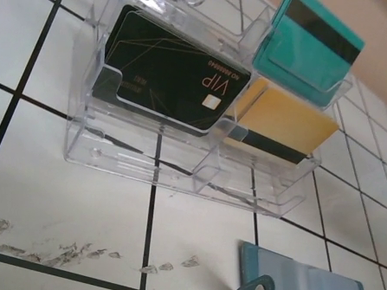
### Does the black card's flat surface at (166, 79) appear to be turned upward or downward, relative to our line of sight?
Downward.

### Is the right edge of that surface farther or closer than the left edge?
Farther.

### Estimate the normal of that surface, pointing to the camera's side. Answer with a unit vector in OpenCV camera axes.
(0.21, 0.57, -0.80)

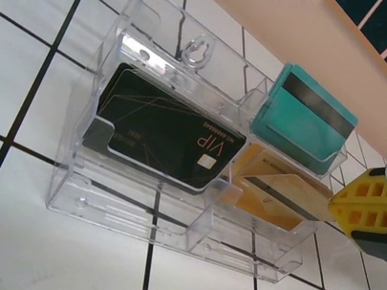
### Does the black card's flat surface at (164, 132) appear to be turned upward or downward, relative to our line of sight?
Downward.

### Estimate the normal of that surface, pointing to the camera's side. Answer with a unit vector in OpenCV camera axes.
(0.17, 0.48, -0.86)

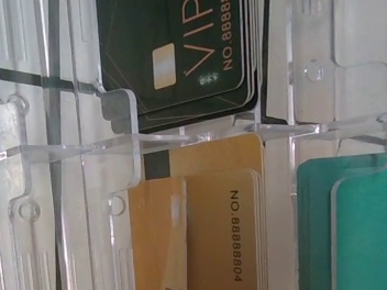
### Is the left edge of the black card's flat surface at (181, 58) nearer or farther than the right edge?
Farther.

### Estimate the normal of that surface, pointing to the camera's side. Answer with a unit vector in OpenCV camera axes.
(-0.61, -0.01, -0.79)

